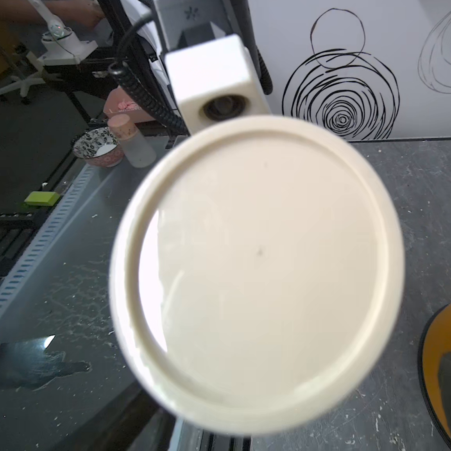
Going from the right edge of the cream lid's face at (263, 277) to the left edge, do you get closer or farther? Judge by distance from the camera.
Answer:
farther
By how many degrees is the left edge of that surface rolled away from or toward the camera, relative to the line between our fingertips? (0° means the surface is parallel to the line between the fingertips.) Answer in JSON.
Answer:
{"direction": "away", "degrees": 1}
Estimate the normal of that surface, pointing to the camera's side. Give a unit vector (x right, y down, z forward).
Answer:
(-0.32, -0.23, -0.92)
